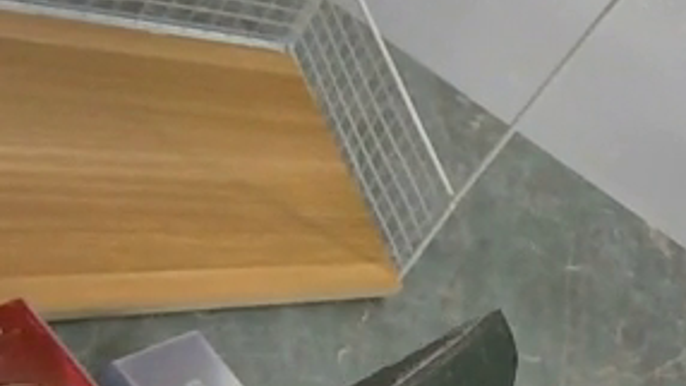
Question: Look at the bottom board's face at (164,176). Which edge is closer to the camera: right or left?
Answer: the left edge

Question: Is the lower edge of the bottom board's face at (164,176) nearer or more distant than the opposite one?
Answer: nearer

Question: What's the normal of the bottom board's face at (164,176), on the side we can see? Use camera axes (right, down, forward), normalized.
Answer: [0.41, -0.64, -0.65]

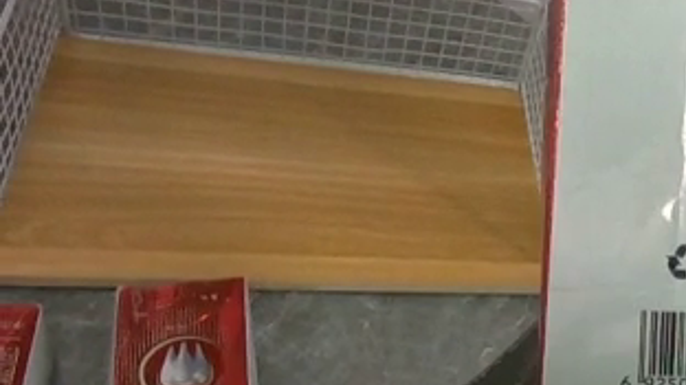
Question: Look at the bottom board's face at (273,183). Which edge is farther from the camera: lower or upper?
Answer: the upper edge

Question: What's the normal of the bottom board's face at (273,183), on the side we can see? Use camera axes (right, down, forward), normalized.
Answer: [0.09, -0.68, -0.73]

